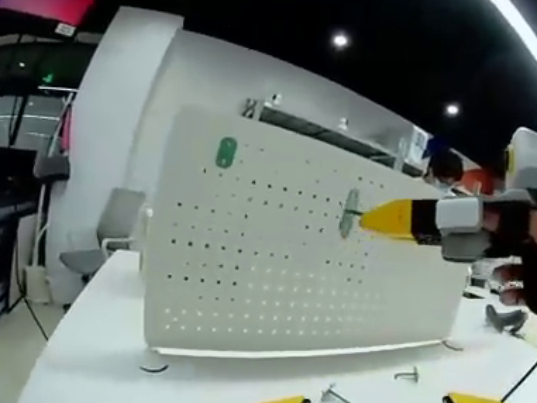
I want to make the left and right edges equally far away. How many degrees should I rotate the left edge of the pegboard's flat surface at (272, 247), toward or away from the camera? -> Turn it away from the camera by 18°
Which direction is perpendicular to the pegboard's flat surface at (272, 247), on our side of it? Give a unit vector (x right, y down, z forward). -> [0.29, 0.05, -0.96]
